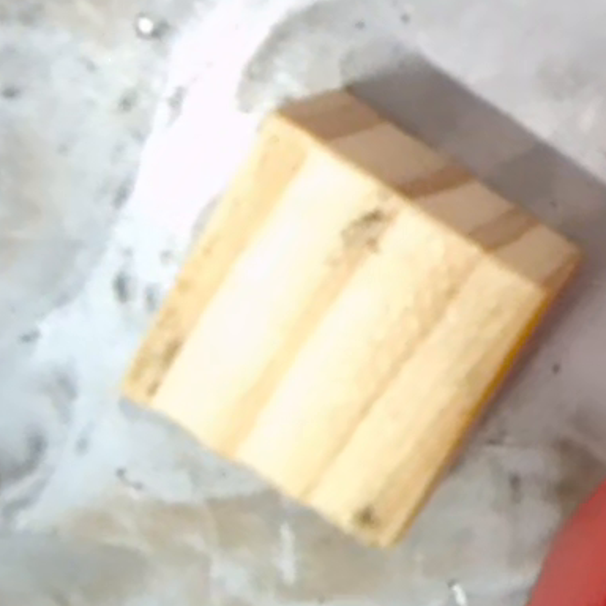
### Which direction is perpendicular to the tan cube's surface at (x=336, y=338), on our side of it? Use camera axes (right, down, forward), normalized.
x=-0.43, y=0.30, z=-0.85

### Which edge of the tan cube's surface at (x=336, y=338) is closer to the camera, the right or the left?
right

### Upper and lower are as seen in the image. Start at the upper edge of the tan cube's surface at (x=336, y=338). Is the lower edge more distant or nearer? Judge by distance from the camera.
more distant

